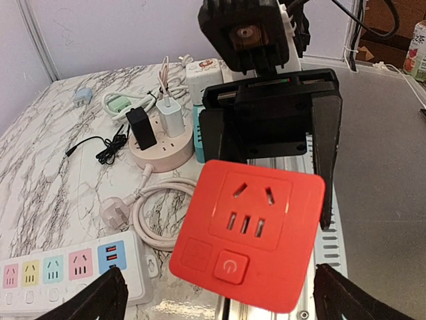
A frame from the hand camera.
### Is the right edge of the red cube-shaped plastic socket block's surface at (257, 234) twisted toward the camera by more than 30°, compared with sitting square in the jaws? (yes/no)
no

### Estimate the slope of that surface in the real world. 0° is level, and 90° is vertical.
20°

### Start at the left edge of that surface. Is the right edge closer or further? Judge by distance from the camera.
closer

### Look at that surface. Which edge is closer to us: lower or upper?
lower

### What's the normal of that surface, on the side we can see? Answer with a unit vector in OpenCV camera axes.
x=-0.37, y=-0.47, z=-0.80

